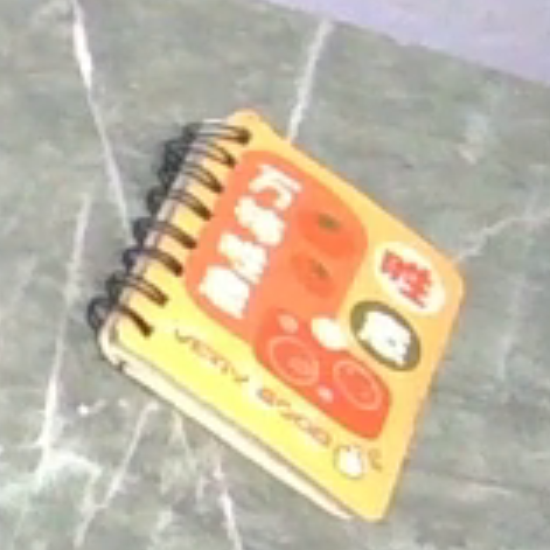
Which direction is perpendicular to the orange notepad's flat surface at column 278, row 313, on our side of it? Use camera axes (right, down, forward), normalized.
x=0.67, y=-0.46, z=-0.59
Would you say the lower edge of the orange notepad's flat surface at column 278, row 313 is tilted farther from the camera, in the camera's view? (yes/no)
No.
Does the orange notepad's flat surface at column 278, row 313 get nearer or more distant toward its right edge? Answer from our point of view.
More distant.
